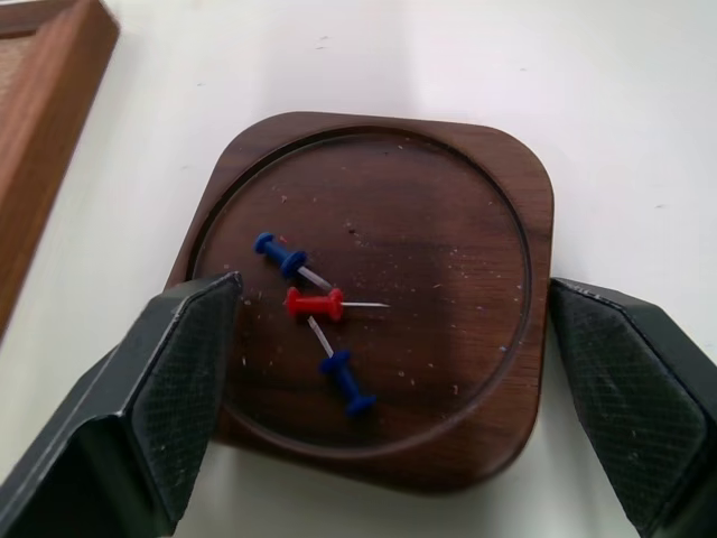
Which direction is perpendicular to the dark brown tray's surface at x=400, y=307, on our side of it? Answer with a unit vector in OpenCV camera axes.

(-0.16, -0.43, -0.89)

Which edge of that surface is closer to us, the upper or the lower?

The lower edge.

